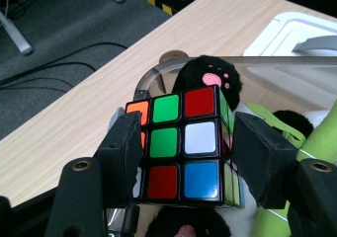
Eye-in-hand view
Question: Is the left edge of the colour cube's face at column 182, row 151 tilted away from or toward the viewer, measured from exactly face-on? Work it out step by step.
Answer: Normal (right, down, forward): [-0.42, -0.42, -0.81]
Result: away from the viewer

